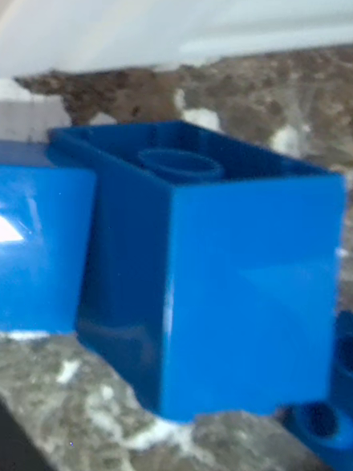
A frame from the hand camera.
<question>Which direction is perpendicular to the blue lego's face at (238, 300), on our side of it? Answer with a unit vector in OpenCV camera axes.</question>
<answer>(0.64, 0.37, -0.67)</answer>
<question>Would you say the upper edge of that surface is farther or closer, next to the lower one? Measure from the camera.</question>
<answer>Closer</answer>
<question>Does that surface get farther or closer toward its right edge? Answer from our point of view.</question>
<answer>Farther</answer>
